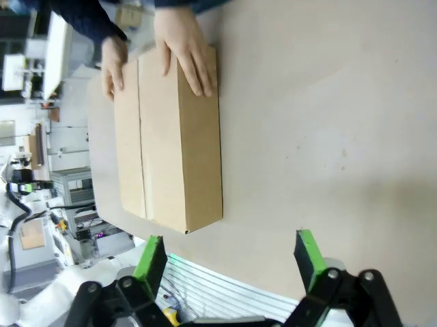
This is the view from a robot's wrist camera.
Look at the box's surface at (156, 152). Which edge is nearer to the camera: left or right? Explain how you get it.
Normal (right, down, forward): (-0.63, 0.12, -0.77)
Result: the right edge
